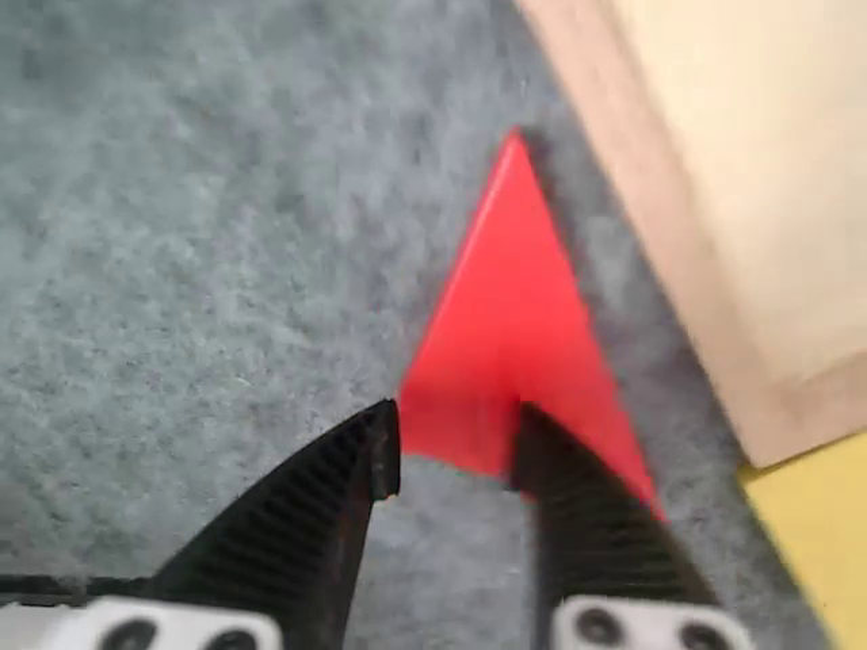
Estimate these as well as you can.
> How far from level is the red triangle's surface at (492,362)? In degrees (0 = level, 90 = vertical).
9 degrees.
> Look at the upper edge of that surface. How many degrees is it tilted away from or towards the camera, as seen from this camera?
Towards the camera by 22 degrees.
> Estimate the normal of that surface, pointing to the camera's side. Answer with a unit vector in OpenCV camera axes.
(-0.02, 0.31, -0.95)
